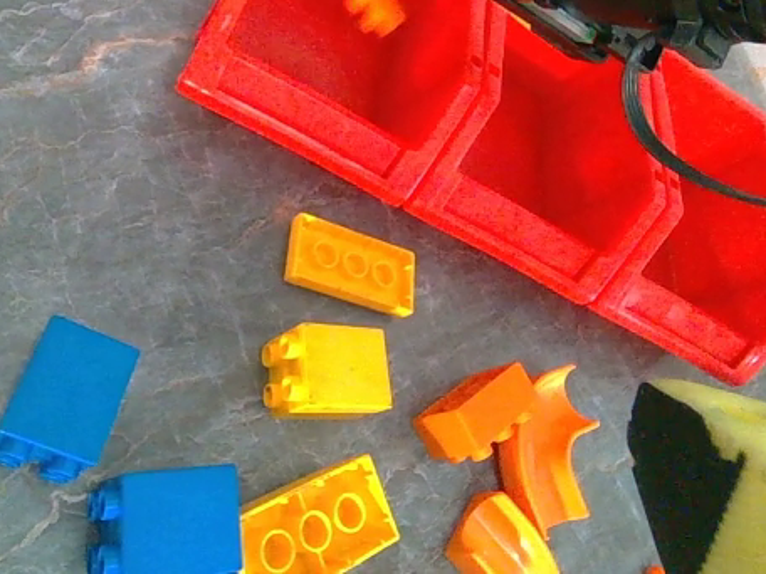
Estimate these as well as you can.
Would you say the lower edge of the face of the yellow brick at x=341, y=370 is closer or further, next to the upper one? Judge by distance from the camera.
Closer.
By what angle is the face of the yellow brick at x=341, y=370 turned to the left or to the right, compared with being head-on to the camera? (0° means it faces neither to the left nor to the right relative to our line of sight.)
Right by 31°.
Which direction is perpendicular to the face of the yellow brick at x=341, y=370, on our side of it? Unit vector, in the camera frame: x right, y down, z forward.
x=0.56, y=-0.29, z=-0.78
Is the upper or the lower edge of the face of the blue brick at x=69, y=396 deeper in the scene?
Upper.
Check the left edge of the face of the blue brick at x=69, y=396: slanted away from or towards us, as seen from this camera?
Towards.
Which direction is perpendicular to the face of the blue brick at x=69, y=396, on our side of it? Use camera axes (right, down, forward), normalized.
x=0.56, y=-0.32, z=-0.76
